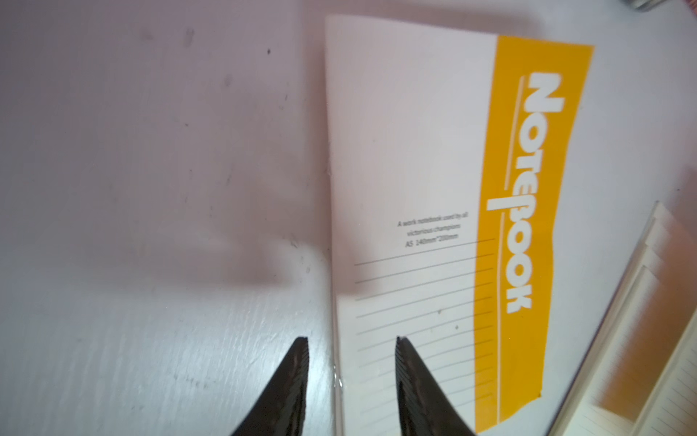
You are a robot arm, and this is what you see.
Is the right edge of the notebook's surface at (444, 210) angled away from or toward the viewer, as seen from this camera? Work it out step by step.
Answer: Normal (right, down, forward): x=0.21, y=0.19, z=-0.96
Result: away
